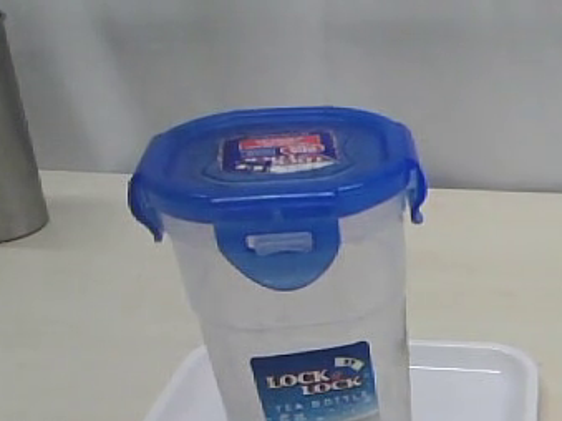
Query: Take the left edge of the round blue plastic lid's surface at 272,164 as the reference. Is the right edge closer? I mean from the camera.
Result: yes
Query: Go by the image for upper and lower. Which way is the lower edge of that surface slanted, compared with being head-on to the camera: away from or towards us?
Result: towards
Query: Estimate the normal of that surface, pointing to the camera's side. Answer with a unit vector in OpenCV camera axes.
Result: x=-0.13, y=-0.91, z=-0.38
